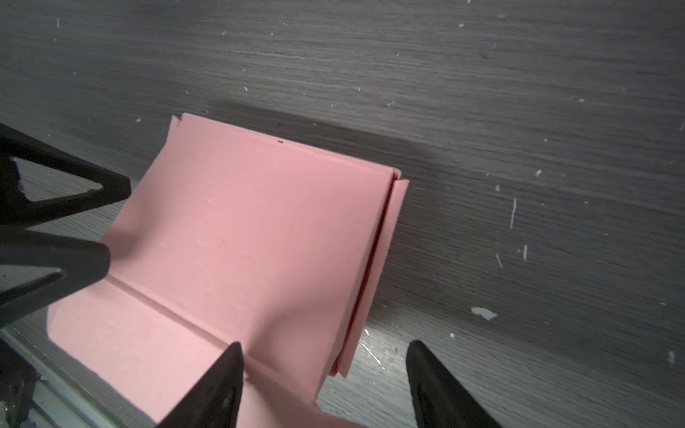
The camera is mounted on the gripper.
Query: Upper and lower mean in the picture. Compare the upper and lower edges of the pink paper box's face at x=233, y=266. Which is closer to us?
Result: Lower.
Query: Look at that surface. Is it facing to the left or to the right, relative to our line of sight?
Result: Left.
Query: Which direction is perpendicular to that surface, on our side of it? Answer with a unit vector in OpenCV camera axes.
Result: x=-0.11, y=-0.38, z=-0.92
